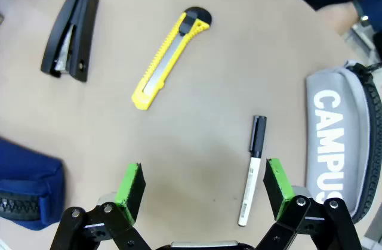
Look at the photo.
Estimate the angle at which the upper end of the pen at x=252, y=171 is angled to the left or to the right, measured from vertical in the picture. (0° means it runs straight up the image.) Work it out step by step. Ends: upper x=260, y=116; lower x=241, y=226
Result: 10° to the right
